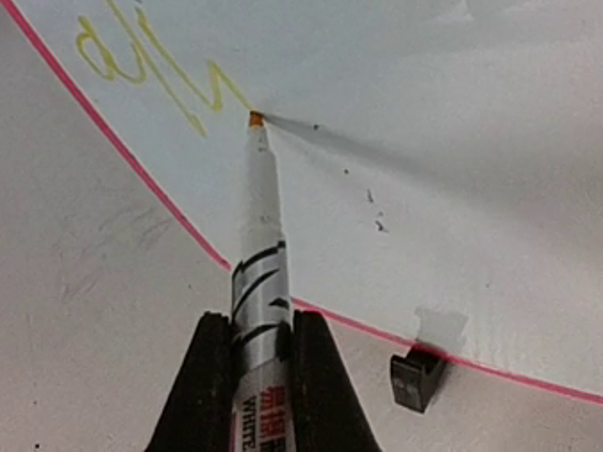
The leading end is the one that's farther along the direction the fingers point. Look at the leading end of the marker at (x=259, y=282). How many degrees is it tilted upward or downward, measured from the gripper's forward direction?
up by 2°
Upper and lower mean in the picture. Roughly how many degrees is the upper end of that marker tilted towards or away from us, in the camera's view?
away by 41°
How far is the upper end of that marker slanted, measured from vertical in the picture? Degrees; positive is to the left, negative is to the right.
0
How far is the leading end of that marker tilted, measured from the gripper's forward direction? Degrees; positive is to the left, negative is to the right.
0
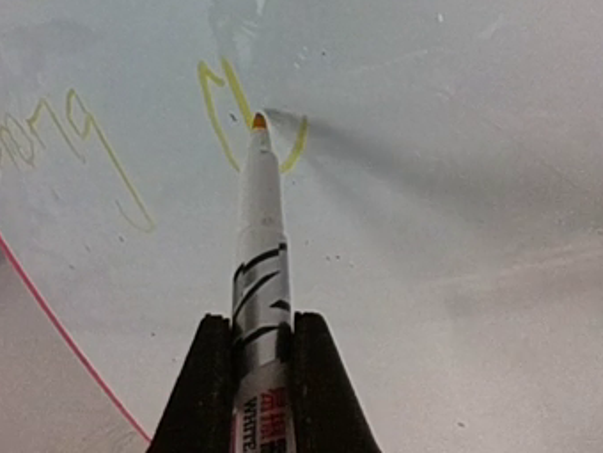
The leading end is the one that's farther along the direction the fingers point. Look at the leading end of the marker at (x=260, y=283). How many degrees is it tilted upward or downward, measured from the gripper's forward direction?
down by 6°
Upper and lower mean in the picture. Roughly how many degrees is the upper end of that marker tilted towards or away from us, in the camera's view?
away by 50°
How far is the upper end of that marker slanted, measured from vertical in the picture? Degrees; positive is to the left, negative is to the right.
0
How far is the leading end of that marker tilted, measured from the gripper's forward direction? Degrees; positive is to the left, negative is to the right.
0
